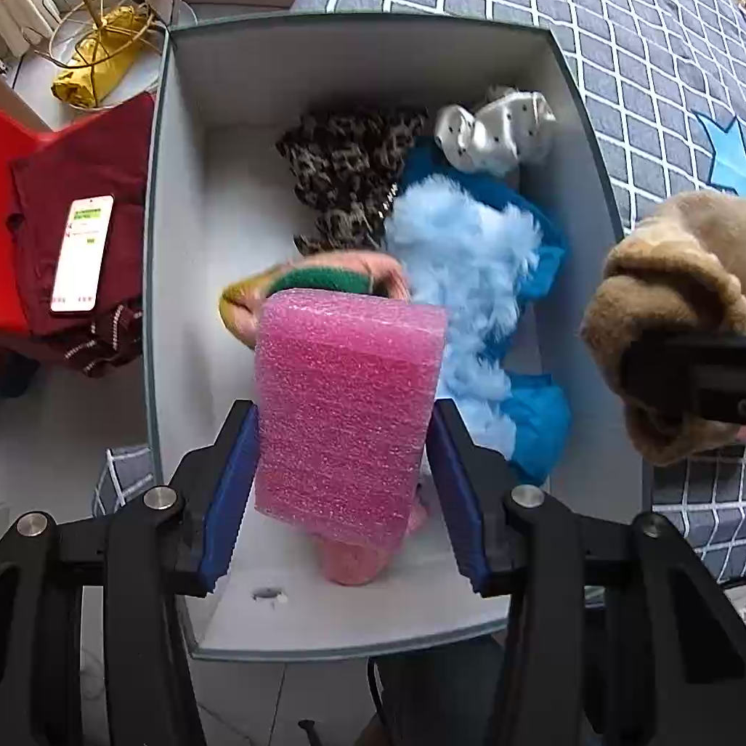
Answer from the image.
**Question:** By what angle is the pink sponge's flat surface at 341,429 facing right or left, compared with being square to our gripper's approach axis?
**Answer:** Left by 16°.

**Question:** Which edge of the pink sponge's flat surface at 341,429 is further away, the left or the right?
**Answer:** Left.

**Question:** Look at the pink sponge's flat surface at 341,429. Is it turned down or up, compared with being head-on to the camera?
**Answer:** Down.

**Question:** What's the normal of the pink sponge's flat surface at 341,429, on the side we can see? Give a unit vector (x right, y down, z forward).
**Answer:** [-0.20, 0.34, -0.92]

